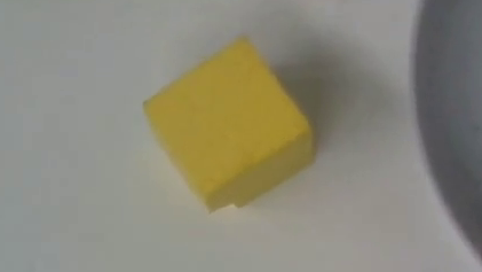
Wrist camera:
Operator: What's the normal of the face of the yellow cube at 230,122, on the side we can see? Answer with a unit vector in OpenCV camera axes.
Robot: x=-0.09, y=-0.29, z=-0.95
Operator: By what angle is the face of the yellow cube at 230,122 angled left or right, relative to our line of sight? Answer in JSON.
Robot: {"direction": "left", "degrees": 6}
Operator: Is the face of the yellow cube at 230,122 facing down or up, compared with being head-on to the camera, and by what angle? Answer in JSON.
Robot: {"direction": "up", "degrees": 17}
